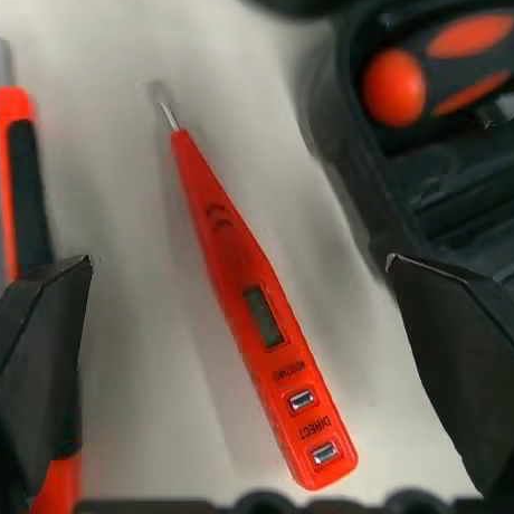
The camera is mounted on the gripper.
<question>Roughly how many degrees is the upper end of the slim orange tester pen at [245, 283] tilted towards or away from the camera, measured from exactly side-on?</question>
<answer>away by 8 degrees</answer>
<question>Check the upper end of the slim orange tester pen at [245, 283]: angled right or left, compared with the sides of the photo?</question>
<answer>left</answer>
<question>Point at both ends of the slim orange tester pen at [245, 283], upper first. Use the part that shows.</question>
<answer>[162, 102] and [335, 482]</answer>
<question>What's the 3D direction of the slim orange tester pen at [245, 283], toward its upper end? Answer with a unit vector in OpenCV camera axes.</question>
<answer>[-0.42, -0.90, 0.15]</answer>
